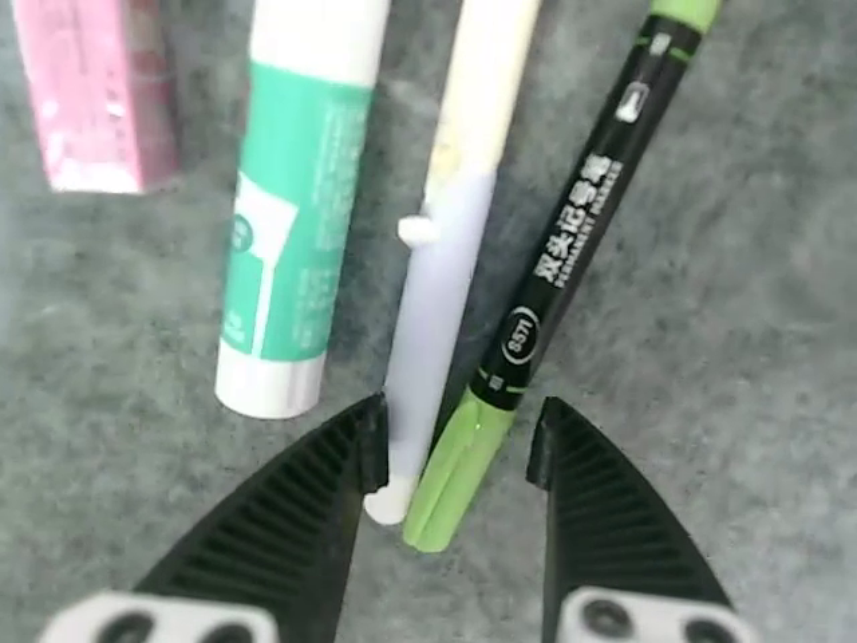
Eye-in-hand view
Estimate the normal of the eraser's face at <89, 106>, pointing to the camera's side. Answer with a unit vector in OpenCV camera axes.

x=0.07, y=0.37, z=-0.92

